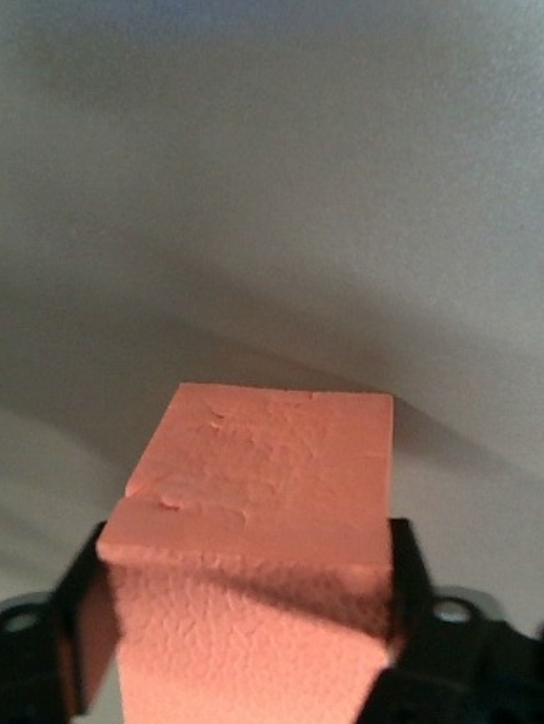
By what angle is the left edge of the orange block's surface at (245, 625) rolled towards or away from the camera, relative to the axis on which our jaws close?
Away from the camera by 7 degrees.

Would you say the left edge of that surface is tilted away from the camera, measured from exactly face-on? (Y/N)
Y

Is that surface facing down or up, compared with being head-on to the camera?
Down.

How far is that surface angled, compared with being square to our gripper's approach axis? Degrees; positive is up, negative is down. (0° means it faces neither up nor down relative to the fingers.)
-14

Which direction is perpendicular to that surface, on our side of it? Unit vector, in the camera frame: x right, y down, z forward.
[-0.14, 0.41, -0.90]

